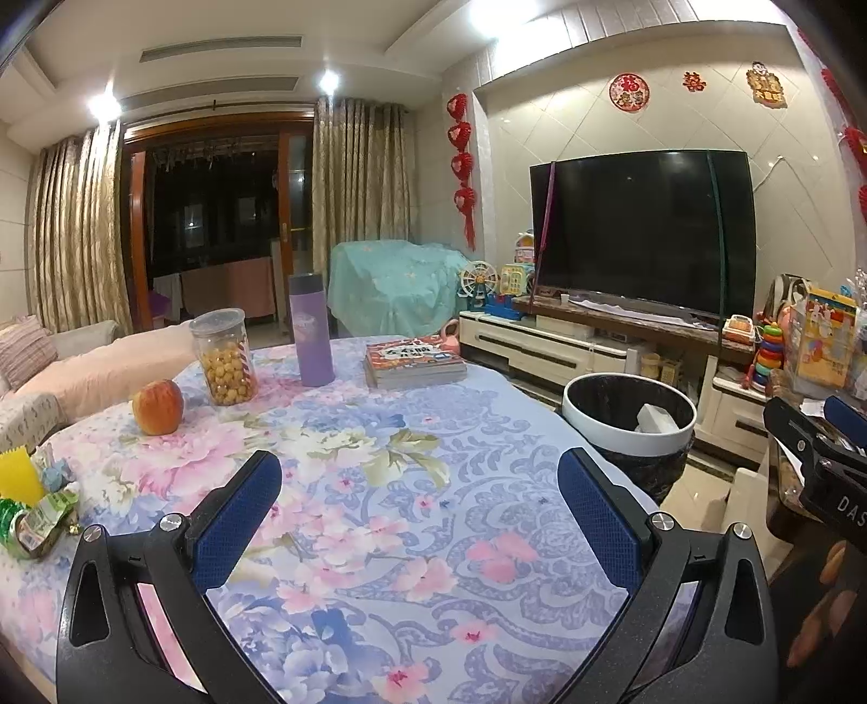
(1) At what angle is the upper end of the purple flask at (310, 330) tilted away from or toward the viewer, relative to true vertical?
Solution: 1° away from the viewer
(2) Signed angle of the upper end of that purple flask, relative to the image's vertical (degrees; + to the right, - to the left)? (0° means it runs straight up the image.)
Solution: -7
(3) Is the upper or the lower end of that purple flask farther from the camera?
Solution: The lower end
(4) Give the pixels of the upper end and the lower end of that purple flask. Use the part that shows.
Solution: (305, 273) and (318, 387)
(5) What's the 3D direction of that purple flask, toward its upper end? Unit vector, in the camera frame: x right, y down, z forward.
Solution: x=-0.03, y=-0.96, z=-0.28
